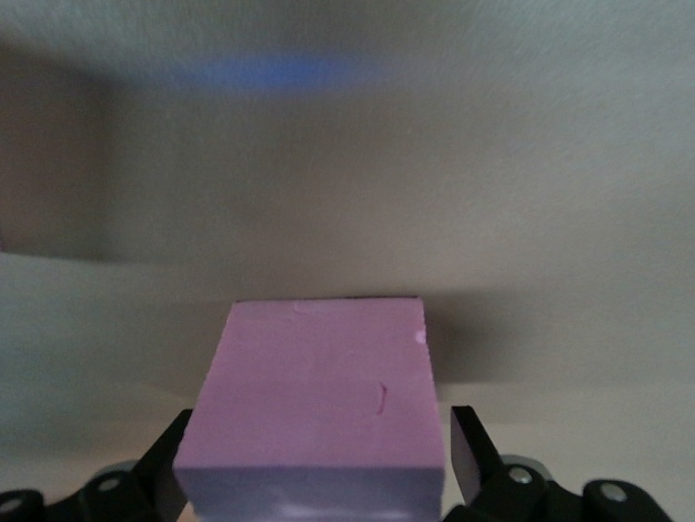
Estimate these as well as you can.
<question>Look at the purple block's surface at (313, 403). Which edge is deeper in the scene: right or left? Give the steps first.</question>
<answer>Normal (right, down, forward): [-0.08, -0.84, -0.54]
Result: The left edge</answer>
